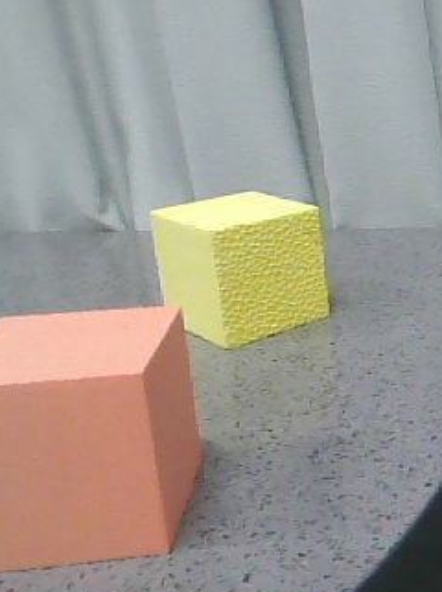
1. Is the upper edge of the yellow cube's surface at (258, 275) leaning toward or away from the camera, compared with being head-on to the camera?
Toward the camera
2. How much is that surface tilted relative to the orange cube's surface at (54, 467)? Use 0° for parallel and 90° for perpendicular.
36 deg
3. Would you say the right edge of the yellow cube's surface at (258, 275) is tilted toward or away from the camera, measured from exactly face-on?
Away from the camera
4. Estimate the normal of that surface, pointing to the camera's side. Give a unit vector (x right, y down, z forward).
x=0.47, y=0.23, z=-0.85
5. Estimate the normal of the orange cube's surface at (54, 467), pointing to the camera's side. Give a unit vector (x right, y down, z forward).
x=-0.14, y=0.34, z=-0.93
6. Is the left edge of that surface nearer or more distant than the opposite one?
More distant
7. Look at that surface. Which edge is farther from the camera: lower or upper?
The lower edge
